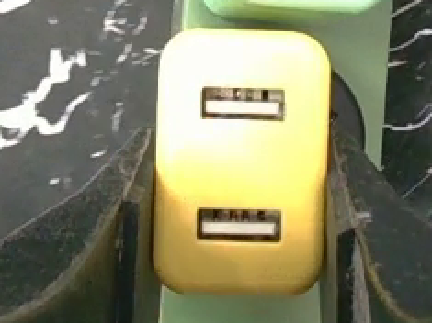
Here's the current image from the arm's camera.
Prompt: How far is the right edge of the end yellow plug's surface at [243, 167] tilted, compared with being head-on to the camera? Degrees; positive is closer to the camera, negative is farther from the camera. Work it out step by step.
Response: Normal (right, down, forward): [0.01, 0.11, -0.99]
Result: -3

